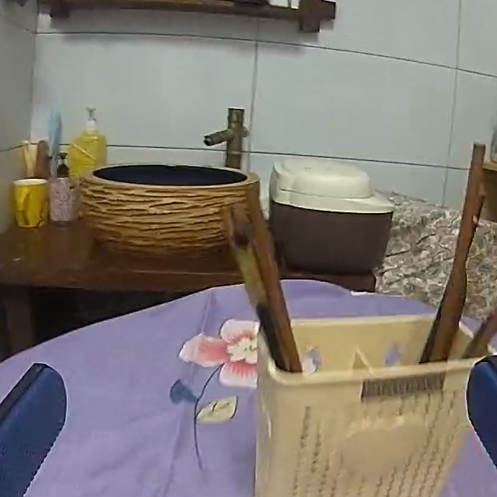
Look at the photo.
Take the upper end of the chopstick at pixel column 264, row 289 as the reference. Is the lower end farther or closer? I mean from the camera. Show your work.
Ends: lower column 291, row 375; upper column 238, row 203
Axis, upper to lower (right, down, forward): (0.28, 0.92, 0.26)
Result: Farther.
